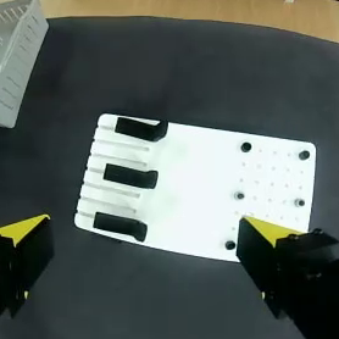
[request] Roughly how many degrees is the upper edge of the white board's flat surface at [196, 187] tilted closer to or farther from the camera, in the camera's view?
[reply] farther by 5 degrees
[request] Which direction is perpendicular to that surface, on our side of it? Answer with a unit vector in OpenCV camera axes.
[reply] x=-0.10, y=-0.15, z=-0.98
